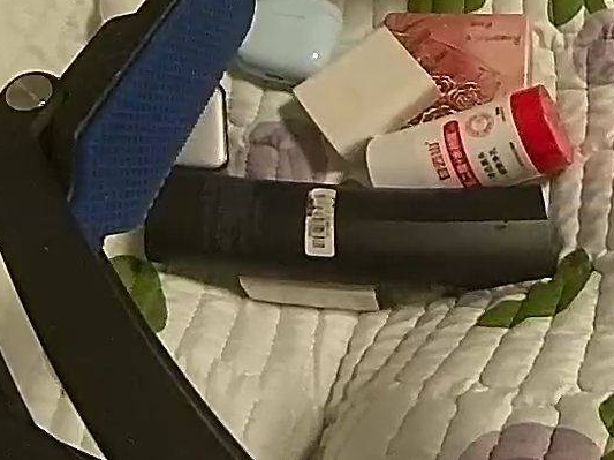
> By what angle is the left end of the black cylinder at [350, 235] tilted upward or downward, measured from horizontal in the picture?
4° upward
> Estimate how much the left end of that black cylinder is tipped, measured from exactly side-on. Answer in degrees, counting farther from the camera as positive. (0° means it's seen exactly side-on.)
6
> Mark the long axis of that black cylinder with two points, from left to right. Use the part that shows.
[146, 205] and [556, 237]
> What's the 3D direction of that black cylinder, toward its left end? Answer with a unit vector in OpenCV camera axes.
x=-0.99, y=-0.06, z=0.15
